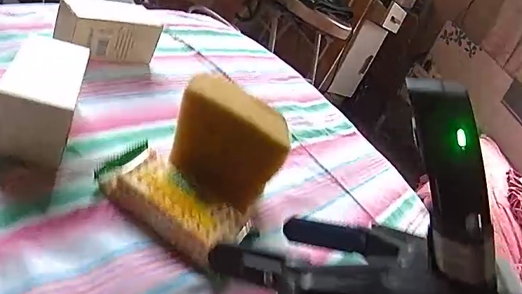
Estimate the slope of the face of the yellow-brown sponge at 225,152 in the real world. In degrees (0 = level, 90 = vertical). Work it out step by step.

Normal (right, down, forward): (-0.04, 0.43, -0.90)
Up: (0.48, -0.77, -0.43)
Result: 88°

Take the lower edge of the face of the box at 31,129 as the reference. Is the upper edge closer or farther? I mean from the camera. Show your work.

Normal (right, down, forward): (0.23, 0.54, -0.81)
Result: closer

